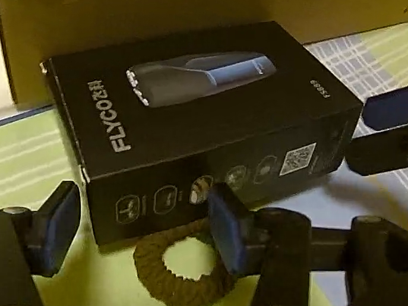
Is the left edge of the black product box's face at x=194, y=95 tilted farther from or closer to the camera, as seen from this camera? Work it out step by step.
Normal (right, down, forward): x=0.13, y=-0.66, z=-0.74
Result: closer to the camera
